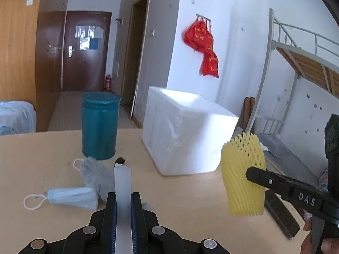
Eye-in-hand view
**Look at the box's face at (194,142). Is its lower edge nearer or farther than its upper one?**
farther

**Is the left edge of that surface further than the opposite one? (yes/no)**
no

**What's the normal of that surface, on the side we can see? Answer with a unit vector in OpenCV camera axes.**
[0.40, 0.45, -0.80]

